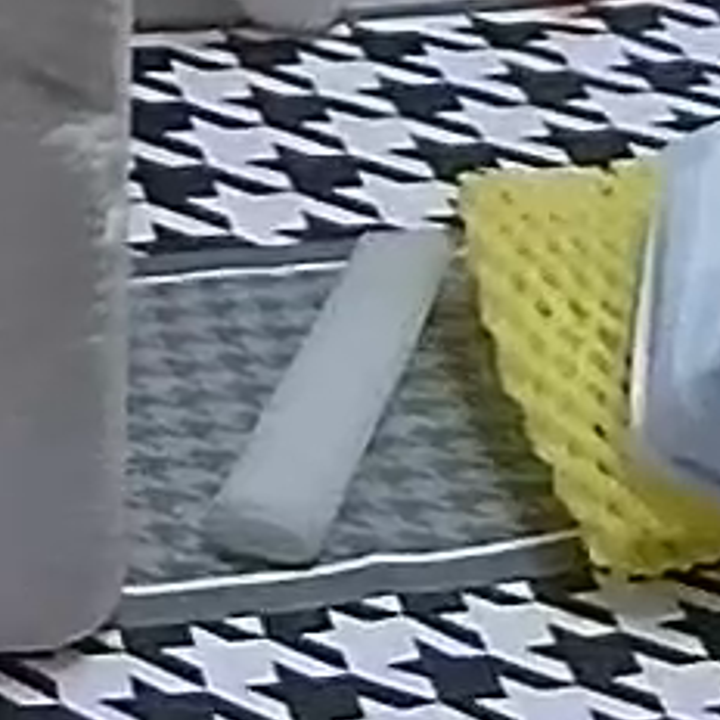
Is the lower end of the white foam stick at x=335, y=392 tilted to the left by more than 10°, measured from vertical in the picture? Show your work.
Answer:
Ends: lower x=241, y=562; upper x=427, y=220
Result: Yes.
